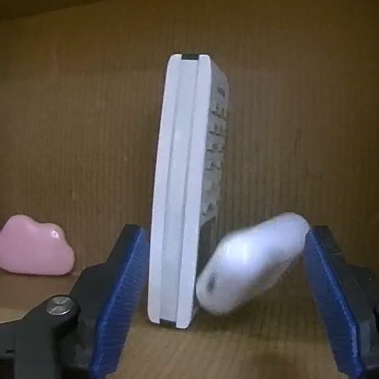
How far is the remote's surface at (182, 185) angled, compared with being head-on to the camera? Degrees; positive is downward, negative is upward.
4
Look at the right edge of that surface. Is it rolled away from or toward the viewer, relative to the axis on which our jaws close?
Toward
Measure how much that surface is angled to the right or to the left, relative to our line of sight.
Left by 17 degrees
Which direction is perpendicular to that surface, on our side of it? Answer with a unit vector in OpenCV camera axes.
[-0.28, 0.08, -0.96]
